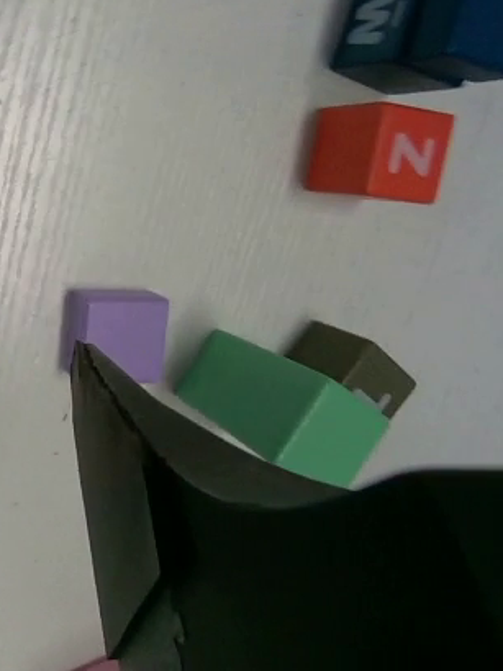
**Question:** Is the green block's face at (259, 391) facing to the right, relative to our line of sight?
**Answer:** No

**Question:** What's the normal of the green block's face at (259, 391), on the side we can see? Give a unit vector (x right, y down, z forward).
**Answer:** [-0.63, -0.50, -0.60]

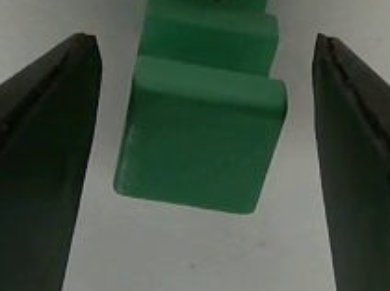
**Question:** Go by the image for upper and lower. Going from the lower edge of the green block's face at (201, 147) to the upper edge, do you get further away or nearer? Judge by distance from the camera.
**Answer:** Nearer

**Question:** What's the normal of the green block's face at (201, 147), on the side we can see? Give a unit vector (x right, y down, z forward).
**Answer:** [-0.03, 0.62, -0.78]

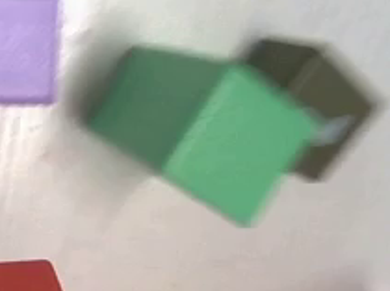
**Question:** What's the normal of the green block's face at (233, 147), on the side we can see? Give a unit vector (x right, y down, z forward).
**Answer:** [0.42, 0.18, -0.89]

